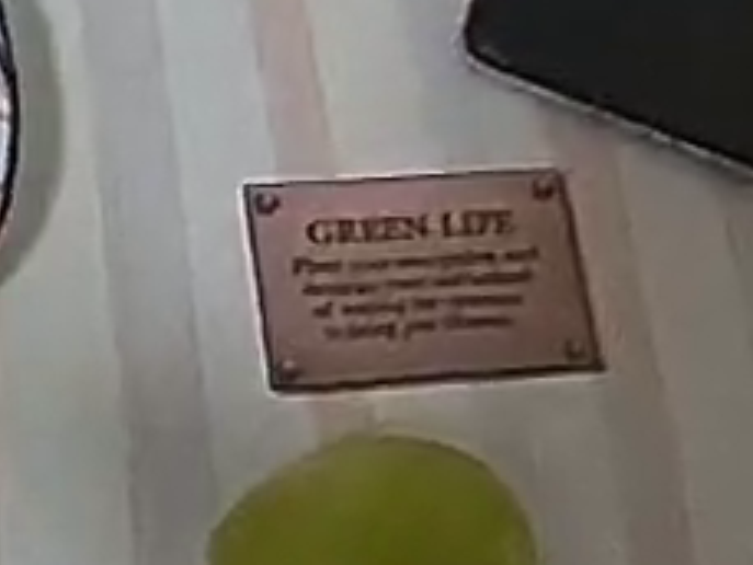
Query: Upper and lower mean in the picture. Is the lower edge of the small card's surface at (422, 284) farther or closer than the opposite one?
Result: Closer.
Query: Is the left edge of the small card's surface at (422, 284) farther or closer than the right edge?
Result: Closer.
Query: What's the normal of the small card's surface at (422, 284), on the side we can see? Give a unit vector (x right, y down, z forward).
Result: (0.20, -0.45, -0.87)
